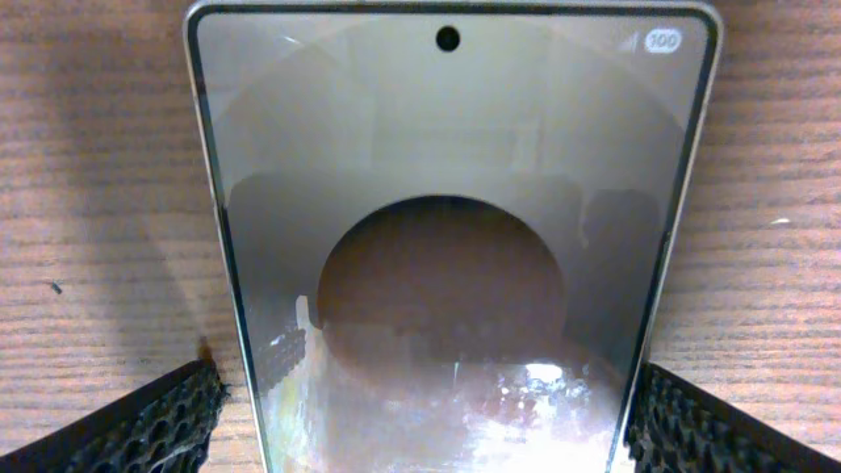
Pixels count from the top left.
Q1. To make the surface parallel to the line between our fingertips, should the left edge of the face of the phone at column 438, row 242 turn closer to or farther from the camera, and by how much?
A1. 0 degrees

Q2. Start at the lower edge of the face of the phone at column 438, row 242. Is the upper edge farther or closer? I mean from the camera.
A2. closer

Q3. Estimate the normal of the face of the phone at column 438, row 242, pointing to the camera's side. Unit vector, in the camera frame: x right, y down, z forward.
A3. (-0.01, 0.43, -0.90)

